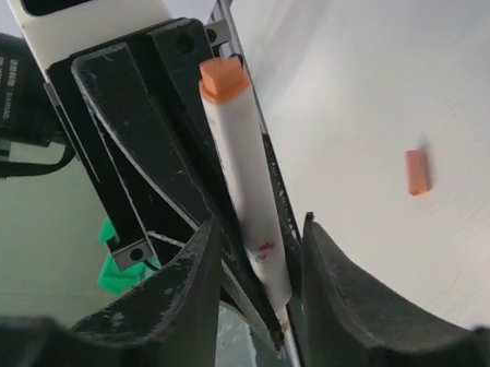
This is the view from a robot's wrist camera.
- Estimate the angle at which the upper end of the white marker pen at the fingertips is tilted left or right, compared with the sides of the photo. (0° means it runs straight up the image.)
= 14 degrees left.
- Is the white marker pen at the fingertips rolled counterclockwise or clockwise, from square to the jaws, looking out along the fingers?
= Counterclockwise.
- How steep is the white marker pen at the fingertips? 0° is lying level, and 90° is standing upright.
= 33 degrees.
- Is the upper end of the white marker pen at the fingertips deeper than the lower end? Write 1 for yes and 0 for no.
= 0
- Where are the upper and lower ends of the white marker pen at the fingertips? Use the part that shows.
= (218, 57) and (286, 330)
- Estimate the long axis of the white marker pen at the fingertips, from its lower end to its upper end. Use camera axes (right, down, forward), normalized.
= (-0.19, -0.75, -0.63)
